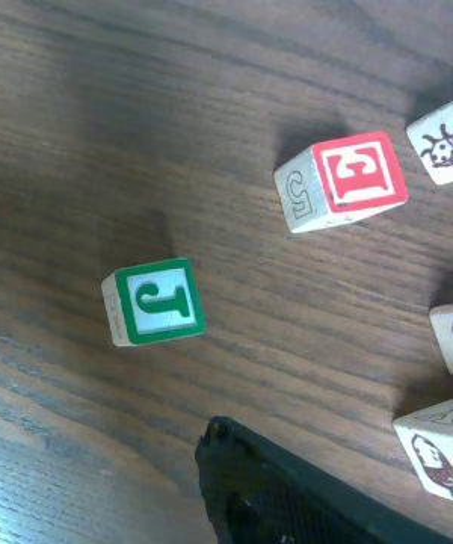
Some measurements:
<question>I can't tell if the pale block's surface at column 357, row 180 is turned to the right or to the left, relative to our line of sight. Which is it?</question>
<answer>right</answer>
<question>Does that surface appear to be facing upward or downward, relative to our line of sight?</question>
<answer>up</answer>
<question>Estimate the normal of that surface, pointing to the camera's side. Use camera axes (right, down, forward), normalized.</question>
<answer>x=0.36, y=-0.16, z=-0.92</answer>
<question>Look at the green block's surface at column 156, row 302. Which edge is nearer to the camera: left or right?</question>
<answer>left</answer>
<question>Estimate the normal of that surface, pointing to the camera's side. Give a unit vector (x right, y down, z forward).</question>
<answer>x=0.38, y=-0.15, z=-0.91</answer>
